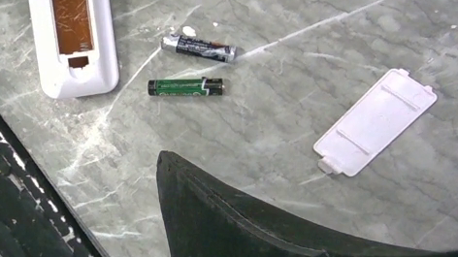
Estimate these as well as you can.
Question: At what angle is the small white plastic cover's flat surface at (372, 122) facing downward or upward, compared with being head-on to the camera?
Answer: 1 deg down

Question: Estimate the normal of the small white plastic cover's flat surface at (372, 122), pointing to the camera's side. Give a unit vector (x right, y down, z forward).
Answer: [-0.06, 0.03, -1.00]

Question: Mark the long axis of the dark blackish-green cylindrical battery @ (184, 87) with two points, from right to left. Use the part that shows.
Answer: (223, 86) and (147, 88)

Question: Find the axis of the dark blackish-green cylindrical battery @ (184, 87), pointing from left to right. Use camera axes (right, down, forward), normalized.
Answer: [1.00, 0.01, -0.09]

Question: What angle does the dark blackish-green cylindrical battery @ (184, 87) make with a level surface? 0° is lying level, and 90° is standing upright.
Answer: 3 deg

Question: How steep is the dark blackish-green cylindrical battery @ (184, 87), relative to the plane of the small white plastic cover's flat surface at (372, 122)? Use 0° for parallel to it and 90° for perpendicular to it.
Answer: 2 deg

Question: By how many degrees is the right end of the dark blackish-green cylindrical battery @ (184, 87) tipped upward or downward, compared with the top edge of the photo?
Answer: 1 deg up

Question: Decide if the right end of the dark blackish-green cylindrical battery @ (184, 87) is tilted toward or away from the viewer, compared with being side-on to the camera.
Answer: toward

